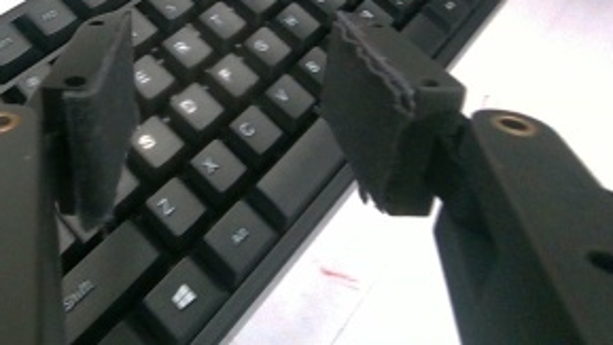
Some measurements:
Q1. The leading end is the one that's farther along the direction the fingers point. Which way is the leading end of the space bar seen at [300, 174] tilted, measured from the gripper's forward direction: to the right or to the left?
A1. right

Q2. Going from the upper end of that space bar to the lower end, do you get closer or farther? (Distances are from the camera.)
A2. closer

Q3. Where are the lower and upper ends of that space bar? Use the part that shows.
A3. [263, 216] and [337, 131]

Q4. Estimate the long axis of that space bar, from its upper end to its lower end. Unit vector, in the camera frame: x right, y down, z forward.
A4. [-0.57, 0.66, -0.50]

